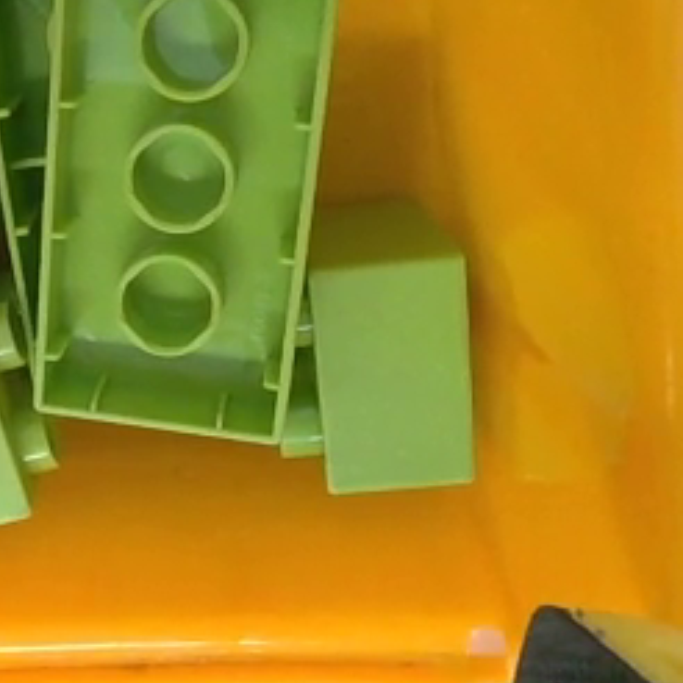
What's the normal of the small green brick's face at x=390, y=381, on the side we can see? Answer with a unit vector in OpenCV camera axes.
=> (0.13, 0.34, -0.93)
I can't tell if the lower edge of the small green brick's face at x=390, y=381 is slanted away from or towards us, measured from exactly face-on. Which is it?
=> Away.
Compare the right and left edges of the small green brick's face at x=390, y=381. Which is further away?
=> Right.
